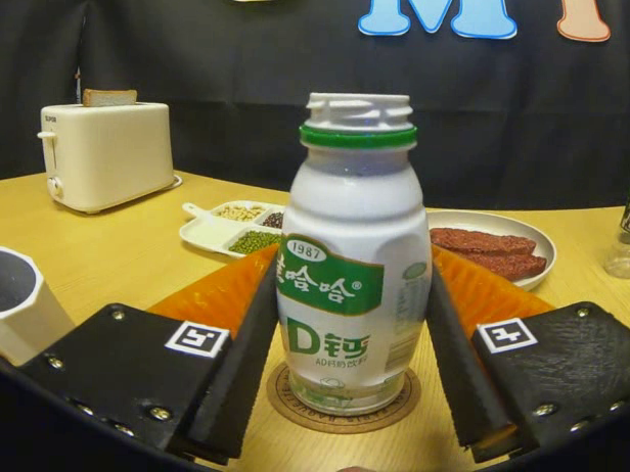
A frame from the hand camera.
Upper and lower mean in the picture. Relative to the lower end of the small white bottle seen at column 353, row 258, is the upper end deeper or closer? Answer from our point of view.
Closer.
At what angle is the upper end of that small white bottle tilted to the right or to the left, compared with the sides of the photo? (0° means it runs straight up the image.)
4° right.
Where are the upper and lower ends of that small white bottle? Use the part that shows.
column 362, row 94 and column 340, row 415
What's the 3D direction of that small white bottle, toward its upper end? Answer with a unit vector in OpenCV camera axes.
(0.03, -0.94, -0.35)
